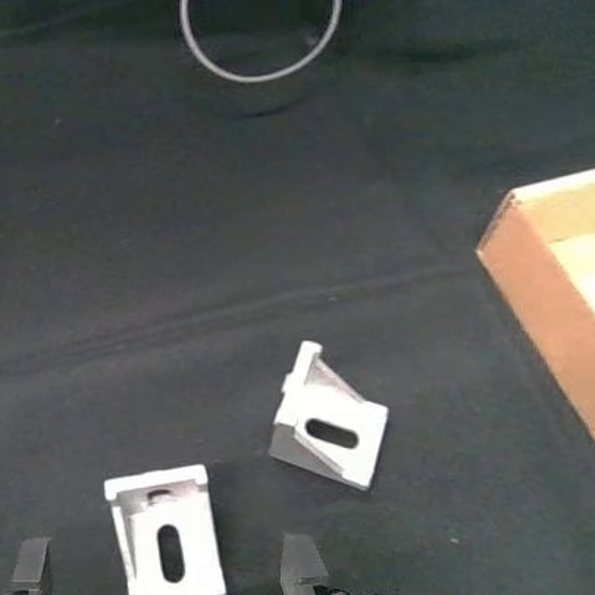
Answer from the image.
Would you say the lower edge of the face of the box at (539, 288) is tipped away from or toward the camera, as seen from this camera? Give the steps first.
Normal (right, down, forward): x=-0.93, y=0.21, z=-0.29
Result: Away.
